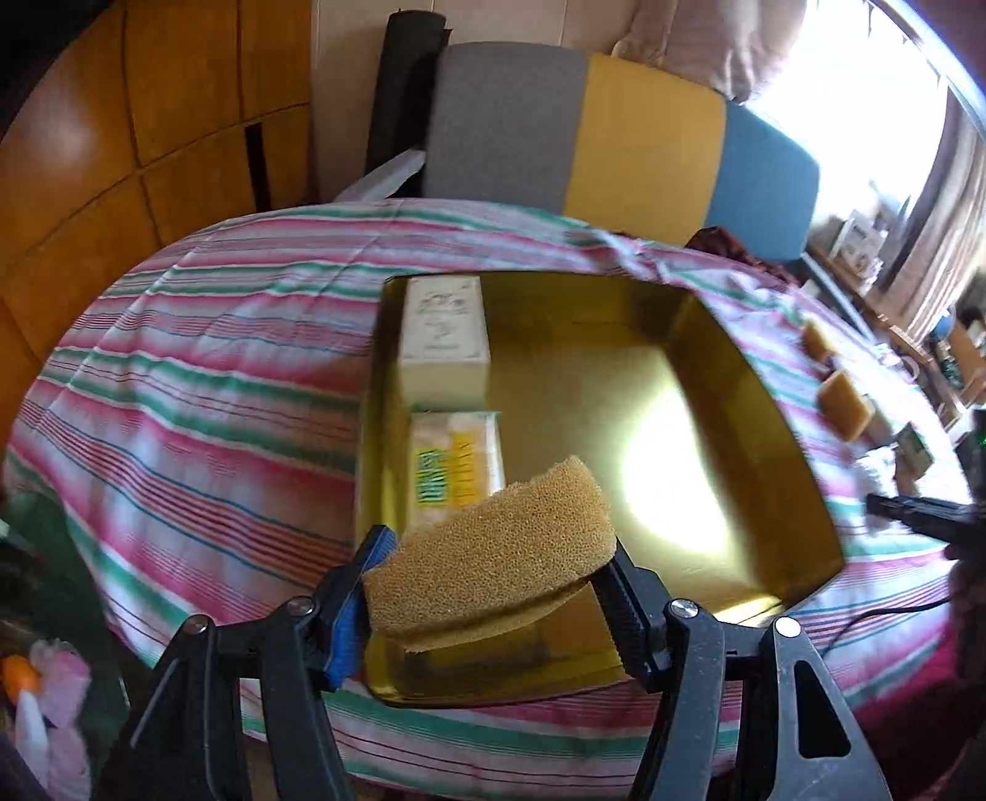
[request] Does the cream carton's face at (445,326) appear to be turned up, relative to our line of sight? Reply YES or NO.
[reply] YES
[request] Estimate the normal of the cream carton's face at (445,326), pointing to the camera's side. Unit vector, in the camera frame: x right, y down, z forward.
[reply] (0.11, -0.65, -0.75)
